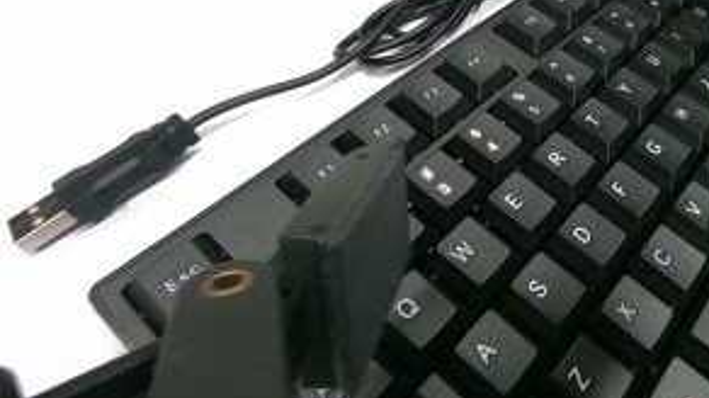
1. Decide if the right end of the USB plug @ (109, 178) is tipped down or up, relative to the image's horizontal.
Up
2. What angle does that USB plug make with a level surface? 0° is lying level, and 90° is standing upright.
7°
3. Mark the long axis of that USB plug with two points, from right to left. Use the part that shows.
(187, 124) and (15, 242)
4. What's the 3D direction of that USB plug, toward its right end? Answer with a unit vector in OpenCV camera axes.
[0.72, -0.67, 0.18]
